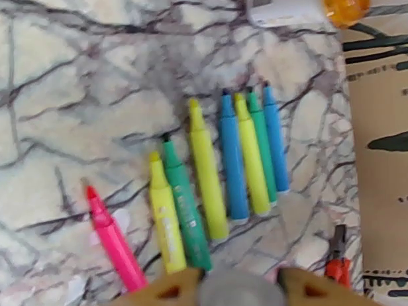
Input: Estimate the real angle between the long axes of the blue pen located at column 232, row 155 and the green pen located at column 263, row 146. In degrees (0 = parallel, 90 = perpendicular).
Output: 7°.
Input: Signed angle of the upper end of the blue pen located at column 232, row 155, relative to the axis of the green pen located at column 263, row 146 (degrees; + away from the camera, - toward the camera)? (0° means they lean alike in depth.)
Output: 5
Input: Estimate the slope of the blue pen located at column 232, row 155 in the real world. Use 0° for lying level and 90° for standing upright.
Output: 1°.
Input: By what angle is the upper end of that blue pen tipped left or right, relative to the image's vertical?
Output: Left by 7°.
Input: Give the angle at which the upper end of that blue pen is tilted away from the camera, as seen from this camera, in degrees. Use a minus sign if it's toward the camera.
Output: -6
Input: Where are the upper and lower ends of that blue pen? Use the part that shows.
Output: column 224, row 89 and column 240, row 221
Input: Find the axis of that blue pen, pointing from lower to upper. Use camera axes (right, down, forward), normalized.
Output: (-0.12, -0.99, -0.09)
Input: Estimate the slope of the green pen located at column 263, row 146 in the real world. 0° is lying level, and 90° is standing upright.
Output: 2°.
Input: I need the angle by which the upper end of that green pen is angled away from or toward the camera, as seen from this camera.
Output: Toward by 11°.
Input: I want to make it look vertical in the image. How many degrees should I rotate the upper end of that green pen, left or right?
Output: Turn it right by 12°.
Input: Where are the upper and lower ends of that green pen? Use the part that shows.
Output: column 251, row 86 and column 275, row 205
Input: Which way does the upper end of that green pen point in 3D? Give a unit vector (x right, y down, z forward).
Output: (-0.21, -0.96, -0.17)
